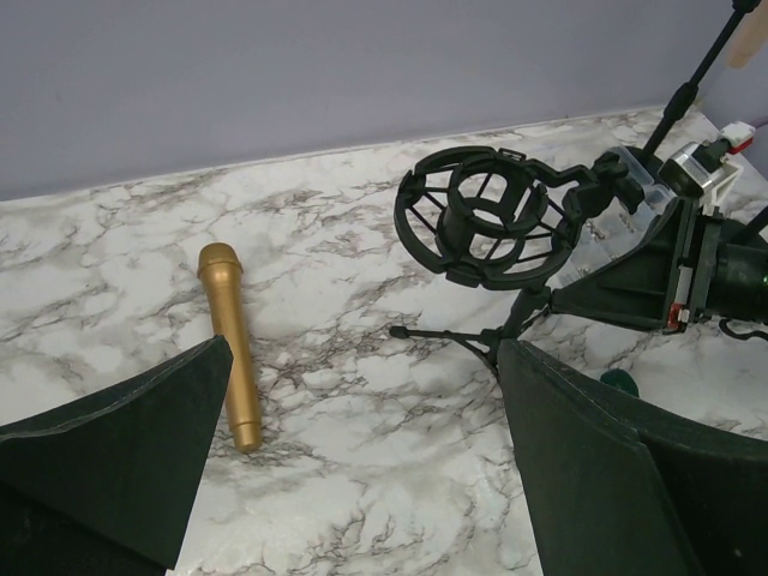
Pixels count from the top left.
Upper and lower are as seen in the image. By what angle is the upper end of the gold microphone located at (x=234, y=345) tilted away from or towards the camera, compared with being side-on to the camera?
Away by 25°
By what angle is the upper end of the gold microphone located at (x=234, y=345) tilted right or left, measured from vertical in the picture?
Left by 10°
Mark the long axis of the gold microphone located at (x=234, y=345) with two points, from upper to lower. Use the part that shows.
(x=216, y=242) and (x=253, y=450)
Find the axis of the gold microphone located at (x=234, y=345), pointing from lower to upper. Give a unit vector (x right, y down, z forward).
[-0.29, -0.85, 0.44]
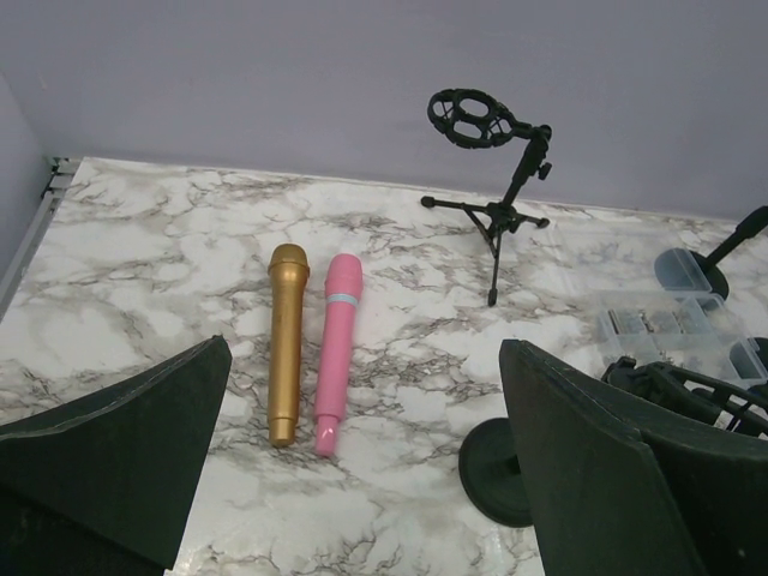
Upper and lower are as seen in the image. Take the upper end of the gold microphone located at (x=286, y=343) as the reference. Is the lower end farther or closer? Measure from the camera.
Closer
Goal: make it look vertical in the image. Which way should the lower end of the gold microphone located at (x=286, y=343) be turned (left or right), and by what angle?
Turn it right by 3°
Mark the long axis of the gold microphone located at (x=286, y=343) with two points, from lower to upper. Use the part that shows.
(x=281, y=446) and (x=290, y=244)
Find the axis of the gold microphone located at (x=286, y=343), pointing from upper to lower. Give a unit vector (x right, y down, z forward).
[0.06, 0.86, -0.51]
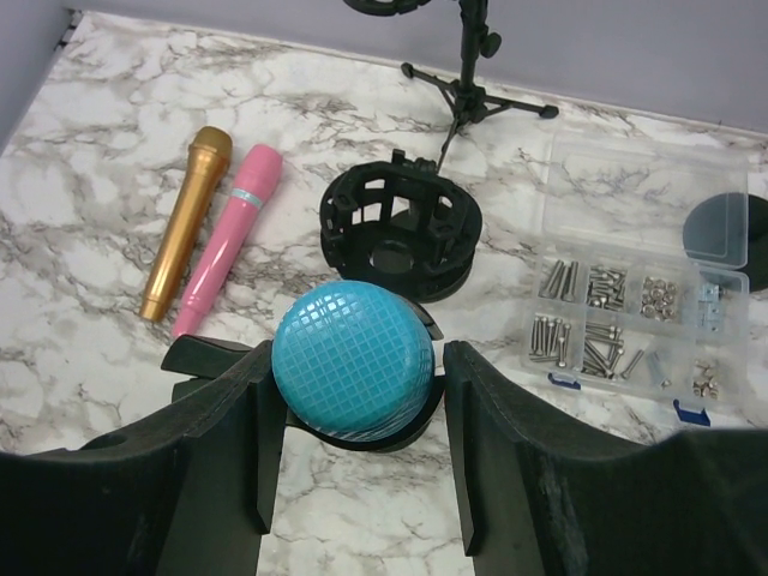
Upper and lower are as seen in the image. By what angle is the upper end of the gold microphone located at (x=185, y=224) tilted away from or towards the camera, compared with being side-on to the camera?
Away by 12°
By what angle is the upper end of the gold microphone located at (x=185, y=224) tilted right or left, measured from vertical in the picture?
Right by 20°
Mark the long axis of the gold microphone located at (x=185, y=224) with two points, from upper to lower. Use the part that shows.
(x=219, y=129) and (x=151, y=320)
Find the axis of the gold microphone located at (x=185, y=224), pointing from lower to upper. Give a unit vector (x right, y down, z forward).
[0.25, -0.95, 0.20]
